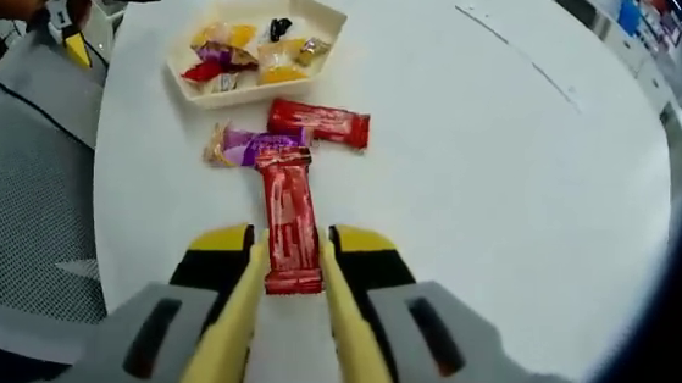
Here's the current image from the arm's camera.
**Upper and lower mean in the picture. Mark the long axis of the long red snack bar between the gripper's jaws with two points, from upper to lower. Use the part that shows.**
(284, 146) and (299, 295)

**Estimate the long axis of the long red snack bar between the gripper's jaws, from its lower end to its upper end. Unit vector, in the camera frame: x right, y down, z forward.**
x=-0.20, y=-0.88, z=0.44

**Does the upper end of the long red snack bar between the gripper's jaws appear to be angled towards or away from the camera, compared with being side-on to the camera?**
Away from the camera

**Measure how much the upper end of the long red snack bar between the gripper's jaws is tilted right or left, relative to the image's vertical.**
Left by 5°

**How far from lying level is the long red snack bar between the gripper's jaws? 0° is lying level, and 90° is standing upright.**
5°

